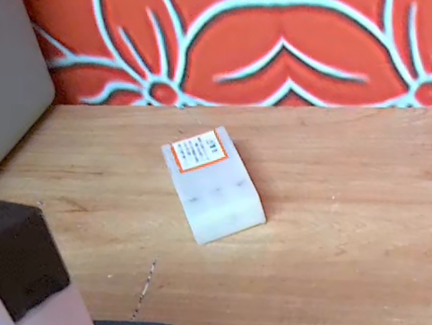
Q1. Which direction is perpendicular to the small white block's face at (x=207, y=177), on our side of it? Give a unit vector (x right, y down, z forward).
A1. (-0.30, -0.82, -0.49)

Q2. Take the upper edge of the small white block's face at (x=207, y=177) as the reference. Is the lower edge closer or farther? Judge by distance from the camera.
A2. Closer.

